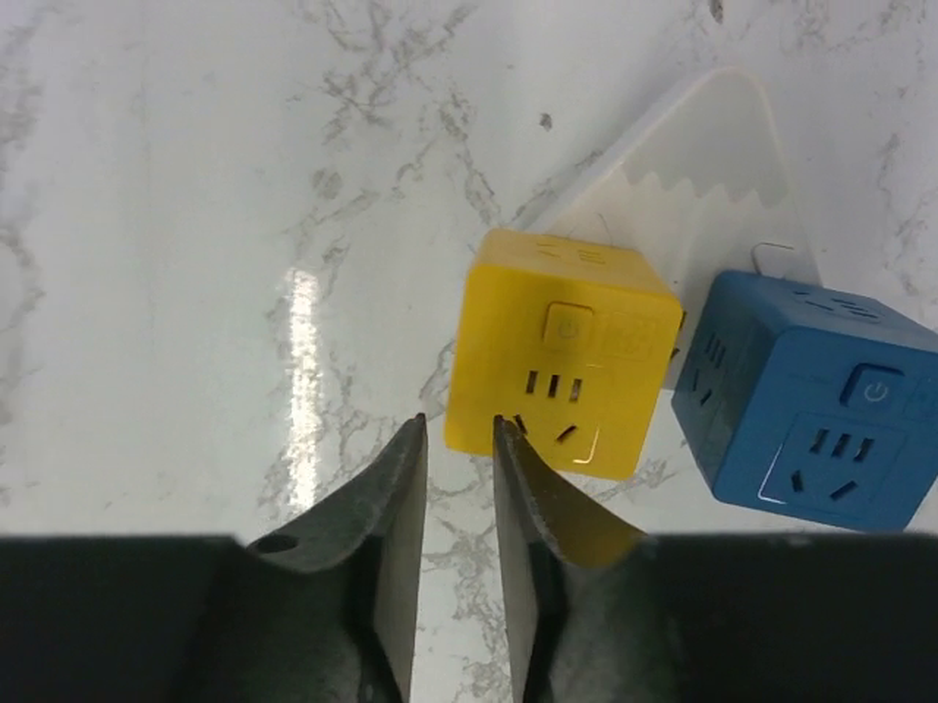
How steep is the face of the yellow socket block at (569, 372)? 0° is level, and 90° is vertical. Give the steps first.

Normal (right, down, forward): [-0.10, 0.35, -0.93]
Up: [-0.05, 0.14, -0.99]
Result: 13°

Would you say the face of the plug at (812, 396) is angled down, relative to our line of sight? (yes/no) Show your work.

Normal (right, down, forward): [-0.13, 0.37, -0.92]
Result: Yes

